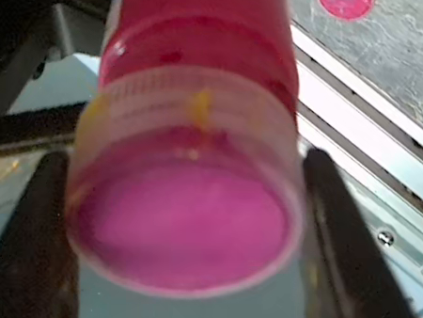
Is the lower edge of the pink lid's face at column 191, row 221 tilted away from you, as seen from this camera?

Yes.

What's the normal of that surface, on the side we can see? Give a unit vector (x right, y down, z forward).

(0.01, 0.81, -0.59)

